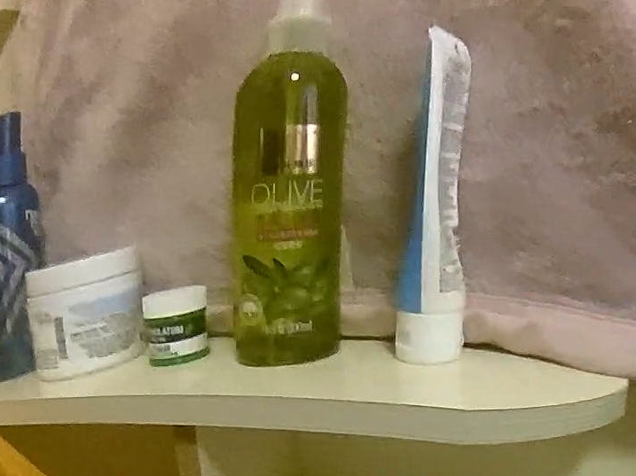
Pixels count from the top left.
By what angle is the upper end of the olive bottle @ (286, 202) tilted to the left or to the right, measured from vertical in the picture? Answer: To the right by 2°.
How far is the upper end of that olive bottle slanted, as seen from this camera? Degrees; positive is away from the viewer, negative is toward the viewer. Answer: 5
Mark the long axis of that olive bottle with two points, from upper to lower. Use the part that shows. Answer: (298, 42) and (286, 365)
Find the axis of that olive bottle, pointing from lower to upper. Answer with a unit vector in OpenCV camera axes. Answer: (-0.02, -1.00, 0.02)
